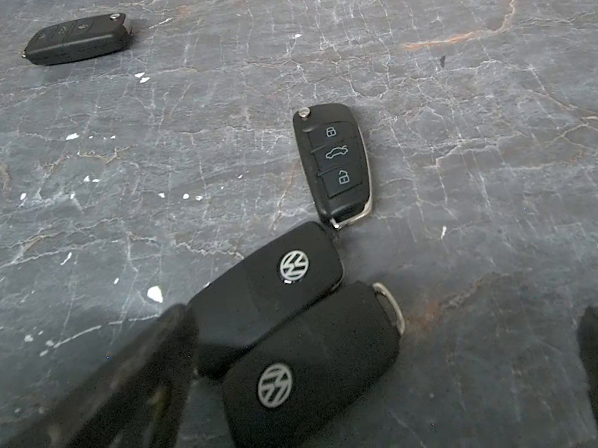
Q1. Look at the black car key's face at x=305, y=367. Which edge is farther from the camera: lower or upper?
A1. the upper edge

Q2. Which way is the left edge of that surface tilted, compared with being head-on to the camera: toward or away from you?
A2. away from me

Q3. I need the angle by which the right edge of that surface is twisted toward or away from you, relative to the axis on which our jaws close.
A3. toward me by 3 deg

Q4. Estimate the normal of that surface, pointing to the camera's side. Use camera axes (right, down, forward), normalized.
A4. [-0.23, -0.43, -0.87]

